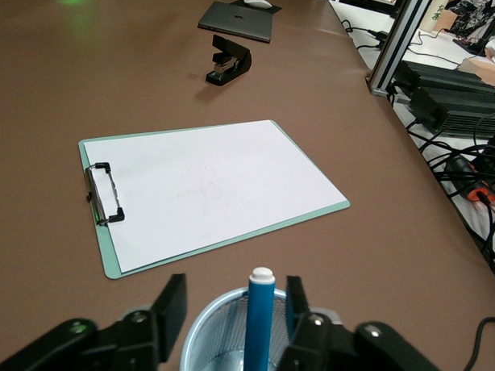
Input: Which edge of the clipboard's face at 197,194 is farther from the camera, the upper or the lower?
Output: Upper
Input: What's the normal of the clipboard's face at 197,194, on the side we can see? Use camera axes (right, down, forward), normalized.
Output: x=0.19, y=-0.73, z=-0.66
